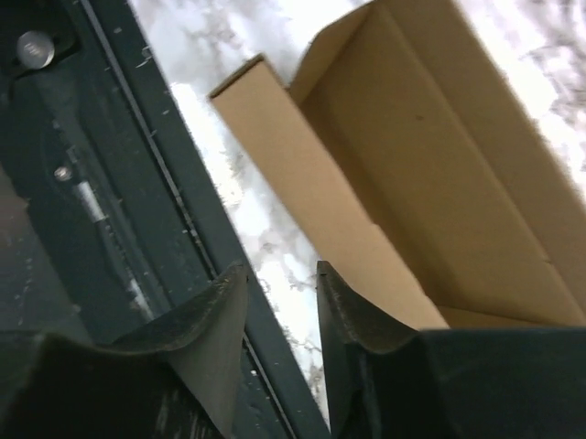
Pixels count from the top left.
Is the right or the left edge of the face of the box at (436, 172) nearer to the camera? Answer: The right edge.
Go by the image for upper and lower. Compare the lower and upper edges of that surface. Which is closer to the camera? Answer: The upper edge.
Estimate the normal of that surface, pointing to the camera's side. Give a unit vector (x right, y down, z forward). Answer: x=-0.79, y=0.56, z=-0.24
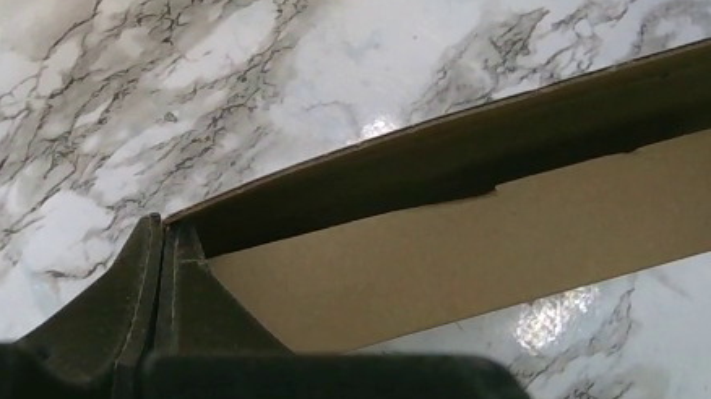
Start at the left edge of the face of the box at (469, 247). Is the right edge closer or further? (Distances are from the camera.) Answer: Further.
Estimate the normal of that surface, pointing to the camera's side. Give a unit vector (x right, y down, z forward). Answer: x=0.27, y=0.03, z=-0.96
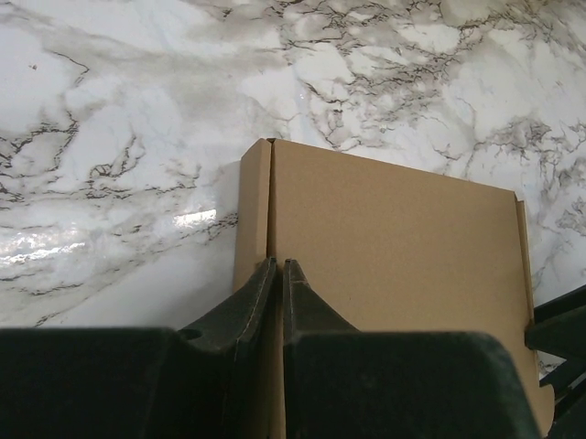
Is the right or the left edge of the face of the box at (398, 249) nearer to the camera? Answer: The left edge.
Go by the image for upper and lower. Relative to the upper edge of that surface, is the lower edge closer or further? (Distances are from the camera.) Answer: Closer.
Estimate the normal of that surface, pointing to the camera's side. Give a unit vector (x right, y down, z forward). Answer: x=0.48, y=-0.23, z=-0.85
